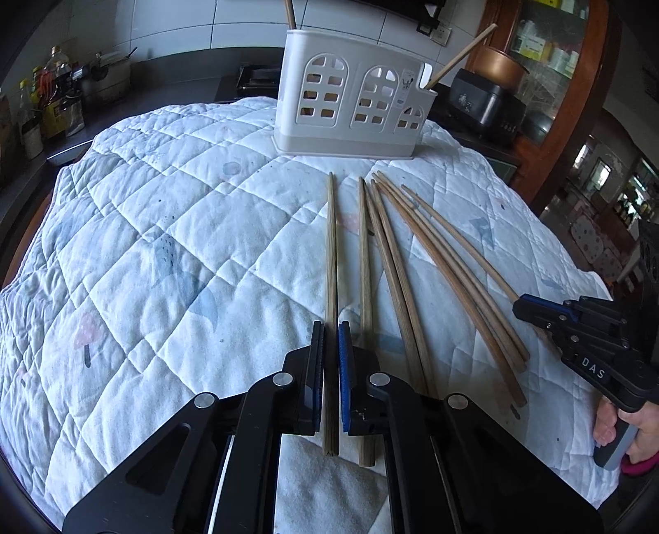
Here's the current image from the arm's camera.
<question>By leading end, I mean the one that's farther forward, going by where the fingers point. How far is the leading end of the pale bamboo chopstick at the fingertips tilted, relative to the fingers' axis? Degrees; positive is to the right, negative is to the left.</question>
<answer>0</answer>
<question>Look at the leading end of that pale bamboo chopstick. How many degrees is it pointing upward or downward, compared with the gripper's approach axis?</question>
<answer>34° up.</answer>
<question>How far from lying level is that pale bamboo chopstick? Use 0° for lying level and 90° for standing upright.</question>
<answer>1°.</answer>
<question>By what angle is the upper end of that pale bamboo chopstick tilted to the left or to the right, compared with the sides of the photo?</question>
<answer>0°.</answer>
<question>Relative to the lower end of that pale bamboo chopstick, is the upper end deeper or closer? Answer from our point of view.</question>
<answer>Deeper.</answer>
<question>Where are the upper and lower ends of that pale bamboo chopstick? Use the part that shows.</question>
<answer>(331, 173) and (331, 455)</answer>
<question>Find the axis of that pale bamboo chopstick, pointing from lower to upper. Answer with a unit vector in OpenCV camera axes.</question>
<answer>x=0.01, y=-0.76, z=0.65</answer>
